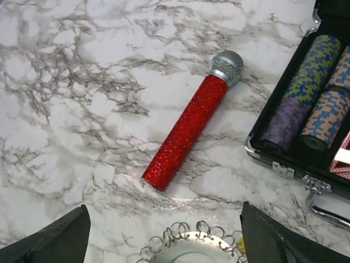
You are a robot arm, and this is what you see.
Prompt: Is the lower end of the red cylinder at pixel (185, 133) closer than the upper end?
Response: Yes.

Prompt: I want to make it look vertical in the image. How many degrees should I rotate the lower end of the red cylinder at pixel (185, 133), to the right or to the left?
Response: Turn it right by 33°.

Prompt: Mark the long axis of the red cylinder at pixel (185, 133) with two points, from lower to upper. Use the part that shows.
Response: (152, 185) and (220, 78)

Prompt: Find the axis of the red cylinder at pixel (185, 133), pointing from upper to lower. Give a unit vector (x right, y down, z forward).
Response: [-0.53, 0.82, -0.20]

